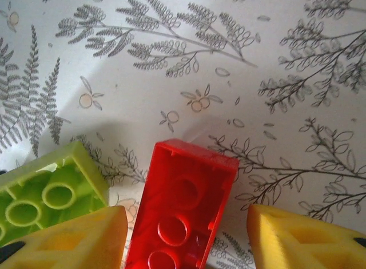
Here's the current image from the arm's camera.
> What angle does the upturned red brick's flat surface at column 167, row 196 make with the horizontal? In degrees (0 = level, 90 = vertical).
1 deg.
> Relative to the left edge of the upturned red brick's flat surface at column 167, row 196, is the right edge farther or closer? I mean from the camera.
Closer.
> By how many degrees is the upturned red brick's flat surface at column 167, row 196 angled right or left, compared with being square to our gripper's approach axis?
20 deg left.
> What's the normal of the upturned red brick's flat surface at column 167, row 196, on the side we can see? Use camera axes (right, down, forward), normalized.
(-0.32, 0.06, -0.95)
